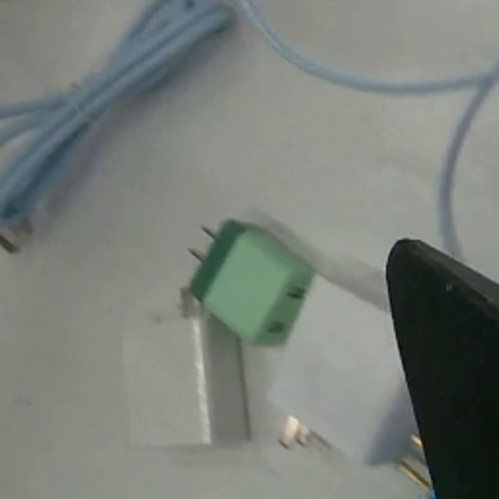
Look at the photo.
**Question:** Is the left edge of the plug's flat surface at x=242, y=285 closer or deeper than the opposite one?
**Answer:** deeper

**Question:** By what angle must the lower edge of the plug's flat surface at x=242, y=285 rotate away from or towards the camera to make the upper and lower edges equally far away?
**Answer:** turn it 4 degrees away from the camera

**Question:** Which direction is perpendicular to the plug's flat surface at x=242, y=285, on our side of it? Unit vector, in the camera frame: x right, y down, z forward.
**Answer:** x=-0.53, y=-0.10, z=-0.84

